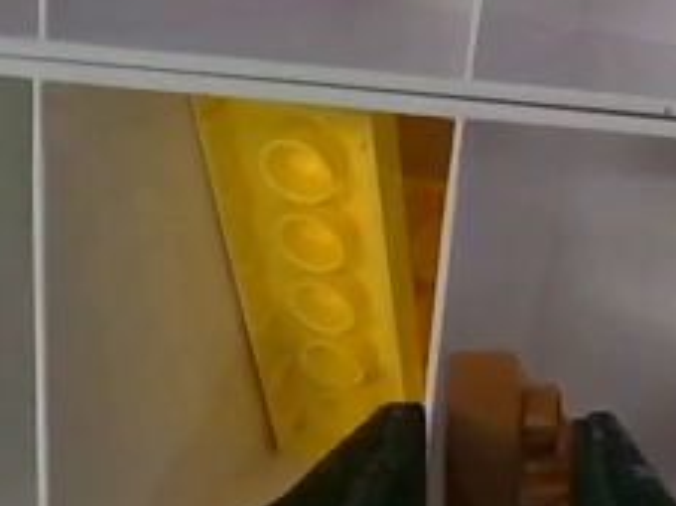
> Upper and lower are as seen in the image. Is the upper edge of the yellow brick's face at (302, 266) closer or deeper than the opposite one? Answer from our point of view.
Closer
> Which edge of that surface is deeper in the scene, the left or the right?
Left
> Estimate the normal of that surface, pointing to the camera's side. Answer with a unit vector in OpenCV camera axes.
[-0.25, 0.66, -0.70]
